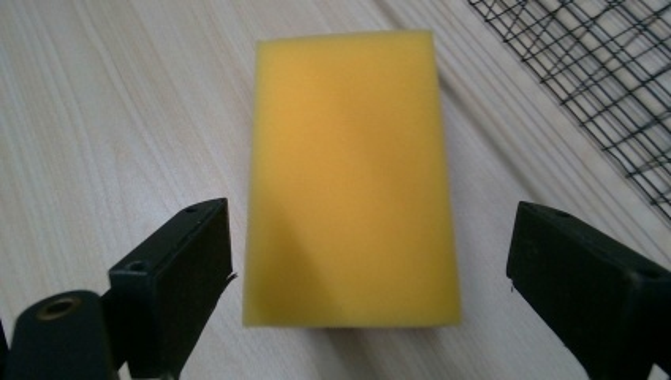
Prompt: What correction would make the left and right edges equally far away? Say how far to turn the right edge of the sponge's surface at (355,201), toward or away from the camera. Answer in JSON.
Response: {"turn": "away", "degrees": 2}

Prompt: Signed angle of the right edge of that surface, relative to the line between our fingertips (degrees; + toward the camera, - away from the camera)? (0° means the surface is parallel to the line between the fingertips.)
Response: 5

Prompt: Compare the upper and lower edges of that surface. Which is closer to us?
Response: Lower

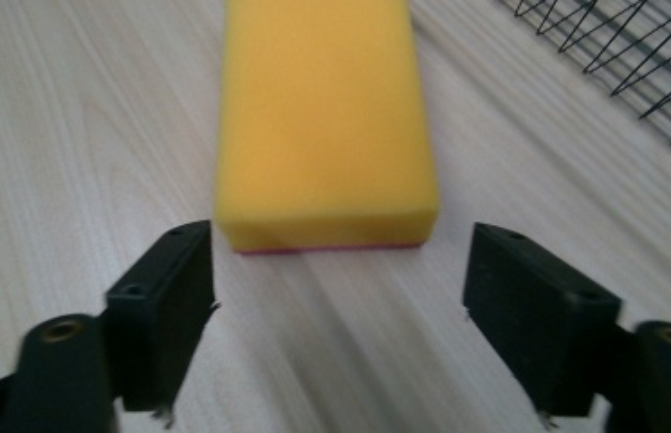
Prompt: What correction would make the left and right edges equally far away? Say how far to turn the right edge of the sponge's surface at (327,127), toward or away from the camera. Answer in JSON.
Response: {"turn": "away", "degrees": 3}

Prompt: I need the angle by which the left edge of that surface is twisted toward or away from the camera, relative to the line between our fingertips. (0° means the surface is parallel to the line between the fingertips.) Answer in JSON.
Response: {"direction": "away", "degrees": 6}

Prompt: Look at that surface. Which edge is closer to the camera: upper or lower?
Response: Lower

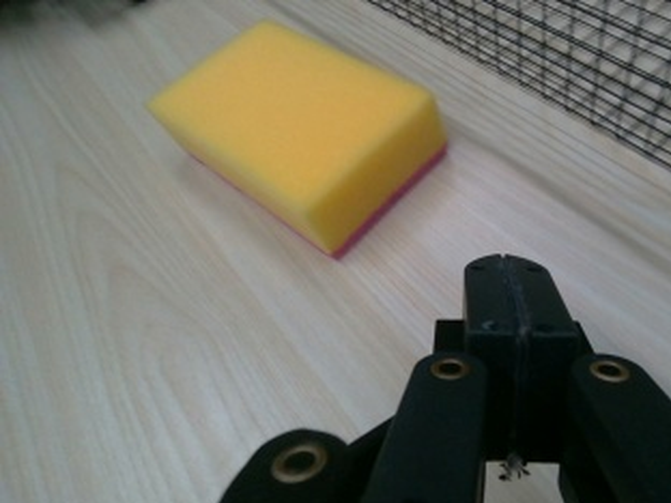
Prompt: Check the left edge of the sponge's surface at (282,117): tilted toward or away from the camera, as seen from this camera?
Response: Away

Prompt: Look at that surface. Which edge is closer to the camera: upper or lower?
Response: Lower

